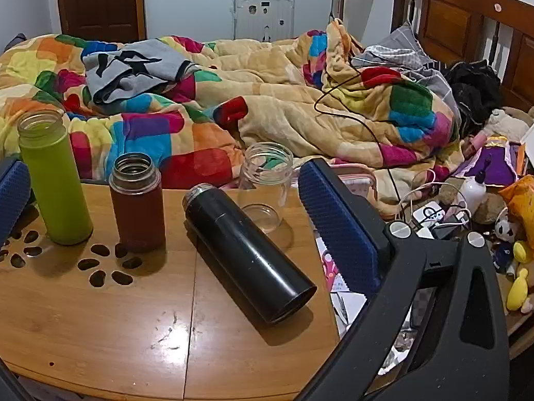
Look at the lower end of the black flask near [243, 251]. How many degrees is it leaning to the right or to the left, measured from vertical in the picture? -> 40 degrees to the right
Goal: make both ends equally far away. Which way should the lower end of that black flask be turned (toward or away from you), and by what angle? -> turn it 29 degrees away from me
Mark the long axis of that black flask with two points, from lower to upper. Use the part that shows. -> [295, 312] and [192, 187]
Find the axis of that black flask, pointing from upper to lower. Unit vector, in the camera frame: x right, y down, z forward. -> (0.61, 0.60, -0.52)
